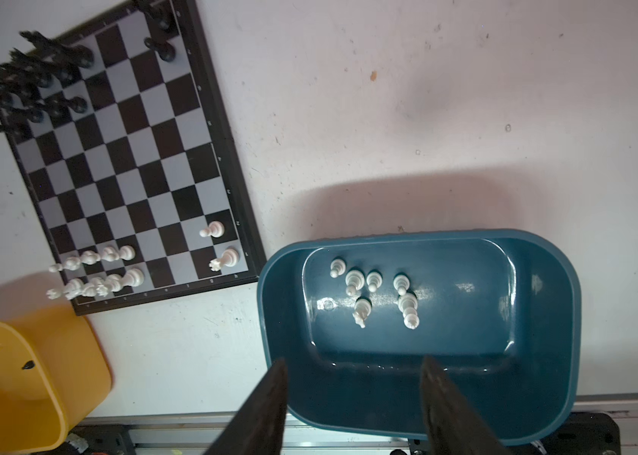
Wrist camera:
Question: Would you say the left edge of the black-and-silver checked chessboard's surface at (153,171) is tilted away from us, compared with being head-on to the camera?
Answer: Yes.

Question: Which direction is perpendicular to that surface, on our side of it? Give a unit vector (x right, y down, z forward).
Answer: [-0.30, 0.18, -0.94]

